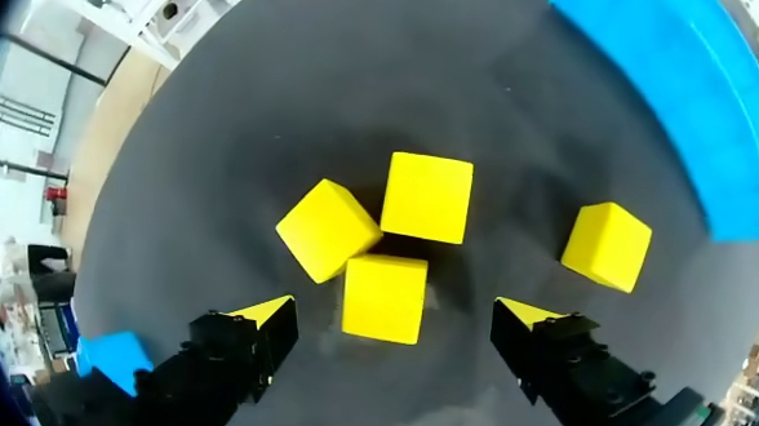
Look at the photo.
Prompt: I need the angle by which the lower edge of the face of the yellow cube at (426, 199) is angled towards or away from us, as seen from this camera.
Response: 5° towards

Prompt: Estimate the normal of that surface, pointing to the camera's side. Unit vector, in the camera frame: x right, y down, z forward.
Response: [-0.16, -0.03, -0.99]

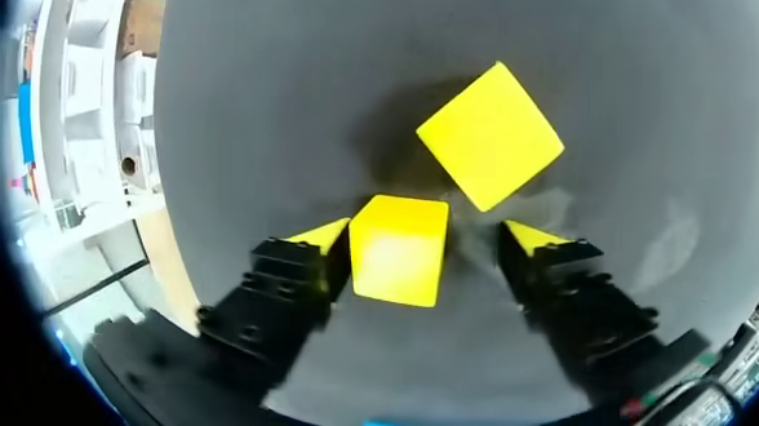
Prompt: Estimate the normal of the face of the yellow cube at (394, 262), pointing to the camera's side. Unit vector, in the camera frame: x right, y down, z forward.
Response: [-0.32, 0.37, -0.88]

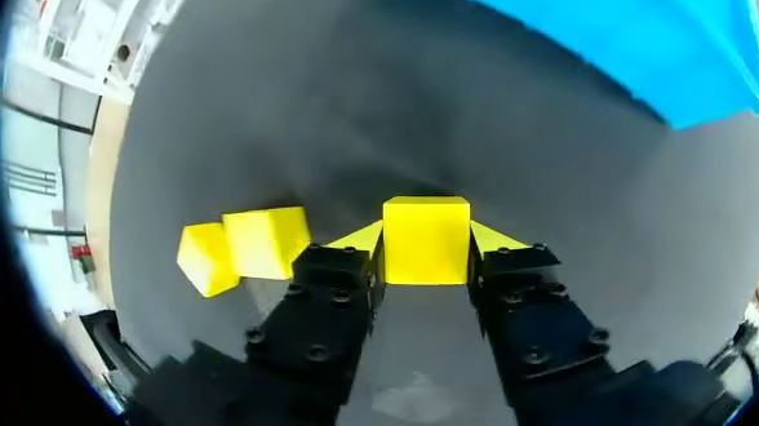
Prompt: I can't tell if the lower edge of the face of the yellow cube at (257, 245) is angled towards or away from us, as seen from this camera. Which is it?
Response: away

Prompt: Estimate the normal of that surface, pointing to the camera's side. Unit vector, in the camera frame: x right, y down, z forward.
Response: [-0.18, 0.13, -0.97]

